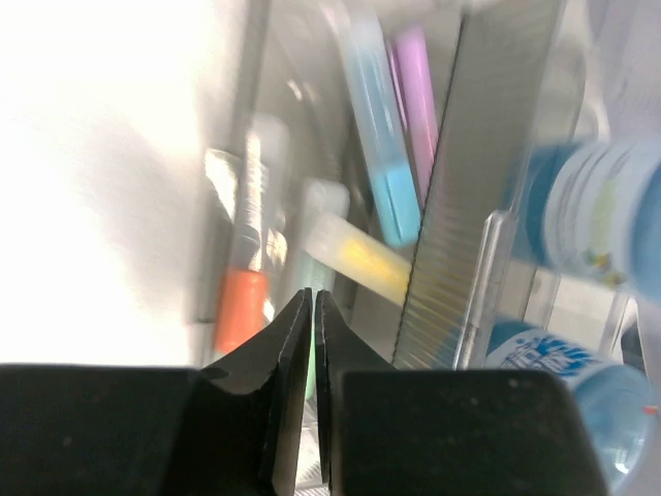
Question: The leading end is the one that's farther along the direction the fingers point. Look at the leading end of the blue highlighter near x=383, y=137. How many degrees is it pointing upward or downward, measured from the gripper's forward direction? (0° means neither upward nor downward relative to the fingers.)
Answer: Up by 48°.

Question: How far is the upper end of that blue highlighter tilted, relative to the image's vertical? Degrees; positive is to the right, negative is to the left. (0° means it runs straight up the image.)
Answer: -13

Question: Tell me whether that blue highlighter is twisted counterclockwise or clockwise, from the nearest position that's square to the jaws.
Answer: CCW.

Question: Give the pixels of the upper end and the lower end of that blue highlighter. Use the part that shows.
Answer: x=355, y=16 and x=407, y=244

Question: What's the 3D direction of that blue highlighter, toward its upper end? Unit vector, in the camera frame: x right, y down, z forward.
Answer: x=-0.25, y=-0.96, z=-0.14

